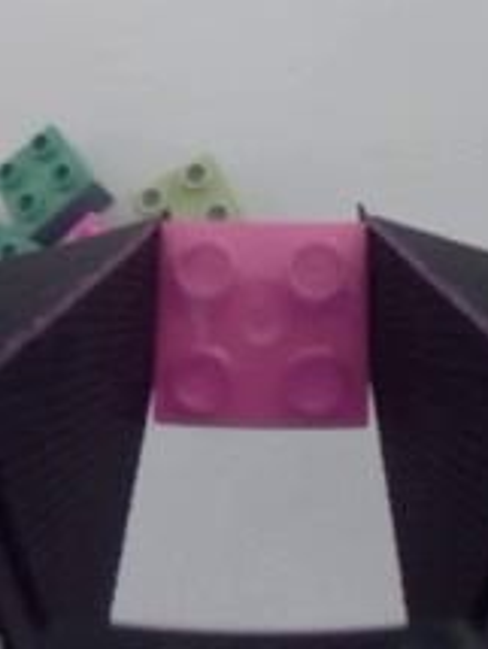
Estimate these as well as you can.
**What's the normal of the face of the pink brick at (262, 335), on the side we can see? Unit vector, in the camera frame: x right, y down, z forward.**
x=-0.06, y=0.16, z=-0.98

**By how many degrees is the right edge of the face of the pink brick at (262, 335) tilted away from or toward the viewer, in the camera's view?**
Toward the viewer by 2°.

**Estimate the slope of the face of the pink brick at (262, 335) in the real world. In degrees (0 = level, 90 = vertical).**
22°.

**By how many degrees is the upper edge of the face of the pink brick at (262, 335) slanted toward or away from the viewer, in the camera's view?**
Toward the viewer by 10°.

